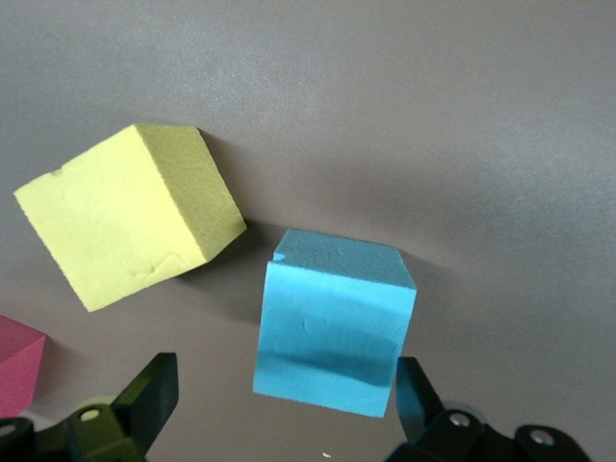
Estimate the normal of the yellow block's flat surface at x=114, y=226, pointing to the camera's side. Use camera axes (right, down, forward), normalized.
x=-0.11, y=0.23, z=-0.97
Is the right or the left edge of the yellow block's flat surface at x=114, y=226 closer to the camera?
right
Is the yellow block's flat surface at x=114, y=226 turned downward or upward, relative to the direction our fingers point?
down
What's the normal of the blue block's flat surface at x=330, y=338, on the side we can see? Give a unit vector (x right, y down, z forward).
x=-0.10, y=0.23, z=-0.97
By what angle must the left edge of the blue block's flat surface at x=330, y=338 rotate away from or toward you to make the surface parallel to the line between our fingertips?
turn it toward me by 5 degrees
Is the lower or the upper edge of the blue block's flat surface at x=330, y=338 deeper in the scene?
lower
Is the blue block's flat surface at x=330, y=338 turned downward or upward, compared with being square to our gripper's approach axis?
down
